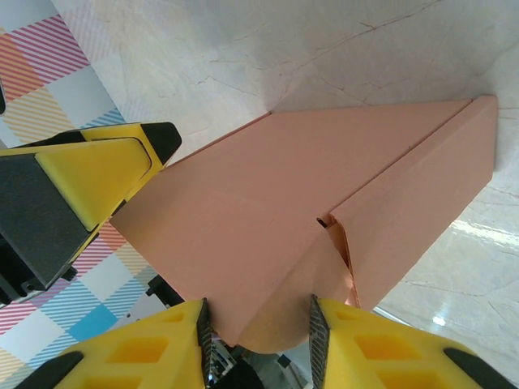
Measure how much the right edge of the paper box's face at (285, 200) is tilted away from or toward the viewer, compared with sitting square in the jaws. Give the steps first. Normal (right, down, forward): [-0.33, -0.82, -0.46]
Line between the fingertips: [1.00, -0.01, 0.00]
Result: 19 degrees toward the viewer
